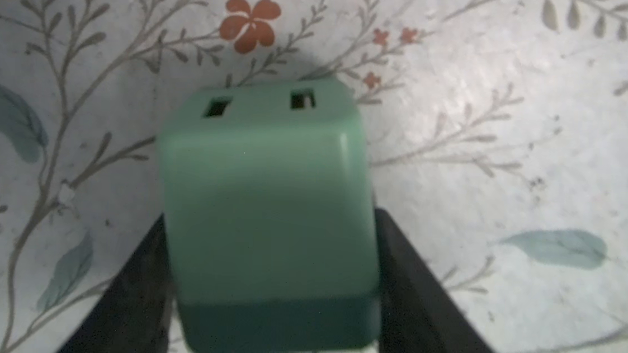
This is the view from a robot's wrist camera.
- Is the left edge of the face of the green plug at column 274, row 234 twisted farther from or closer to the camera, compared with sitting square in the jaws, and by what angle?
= farther from the camera by 3 deg
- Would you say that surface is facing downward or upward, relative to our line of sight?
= downward
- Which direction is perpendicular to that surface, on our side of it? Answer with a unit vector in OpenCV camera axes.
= [0.05, 0.47, -0.88]
